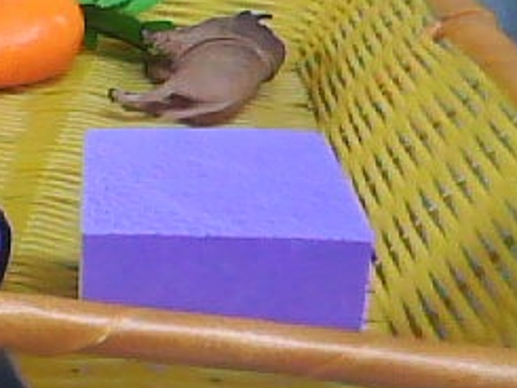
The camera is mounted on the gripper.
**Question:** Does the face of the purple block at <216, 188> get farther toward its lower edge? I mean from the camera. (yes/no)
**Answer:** No.

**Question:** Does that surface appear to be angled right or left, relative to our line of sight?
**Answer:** Right.

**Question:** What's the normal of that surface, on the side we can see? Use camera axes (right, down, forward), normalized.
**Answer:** [0.09, -0.89, -0.45]

